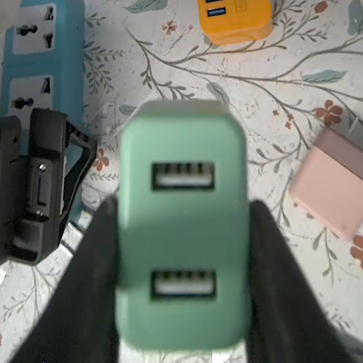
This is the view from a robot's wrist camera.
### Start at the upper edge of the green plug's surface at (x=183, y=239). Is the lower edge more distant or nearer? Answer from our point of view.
More distant

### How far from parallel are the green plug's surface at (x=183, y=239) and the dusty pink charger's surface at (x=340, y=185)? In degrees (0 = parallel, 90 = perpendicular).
14 degrees

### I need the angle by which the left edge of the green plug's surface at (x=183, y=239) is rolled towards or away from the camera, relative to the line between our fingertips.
2 degrees away

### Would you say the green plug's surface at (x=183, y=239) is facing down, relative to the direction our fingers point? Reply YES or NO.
NO

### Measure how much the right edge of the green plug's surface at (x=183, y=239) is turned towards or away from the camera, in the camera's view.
2 degrees towards

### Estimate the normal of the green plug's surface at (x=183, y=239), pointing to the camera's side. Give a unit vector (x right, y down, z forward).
x=-0.04, y=0.23, z=-0.97

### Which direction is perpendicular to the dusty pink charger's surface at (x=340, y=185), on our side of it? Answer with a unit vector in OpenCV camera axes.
x=-0.24, y=0.11, z=-0.96

